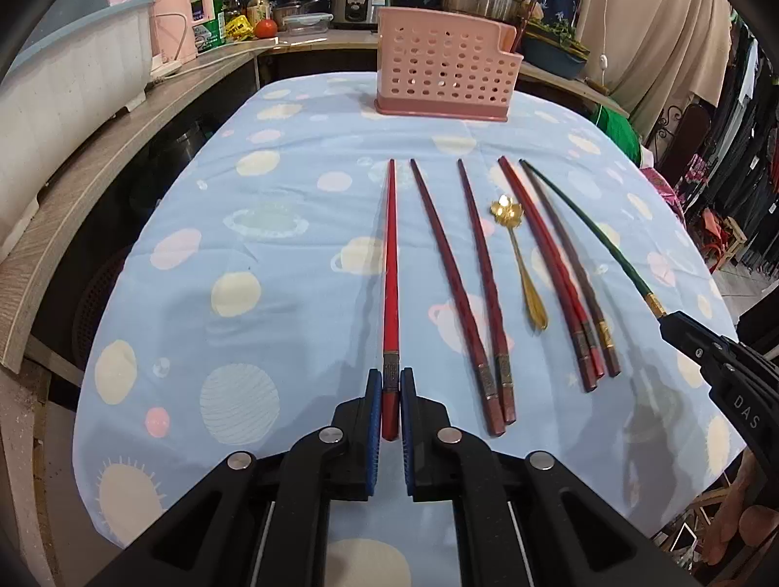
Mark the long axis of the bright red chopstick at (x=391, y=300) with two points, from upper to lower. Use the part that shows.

(x=391, y=160) and (x=390, y=441)

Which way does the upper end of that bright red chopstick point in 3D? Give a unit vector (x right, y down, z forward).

[0.01, -0.73, 0.68]

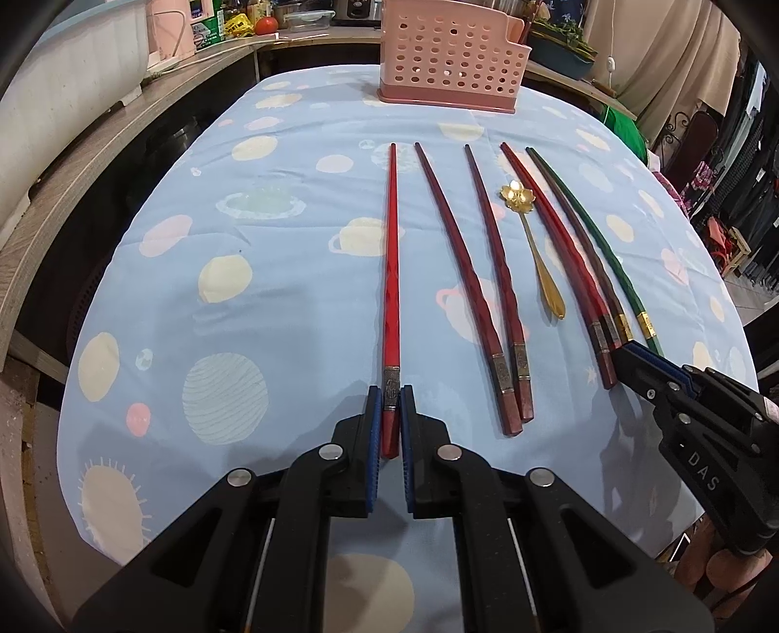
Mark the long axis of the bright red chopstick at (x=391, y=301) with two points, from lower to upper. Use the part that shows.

(x=390, y=458) and (x=392, y=143)

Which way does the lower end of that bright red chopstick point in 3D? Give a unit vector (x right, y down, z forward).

[-0.01, 0.87, -0.49]

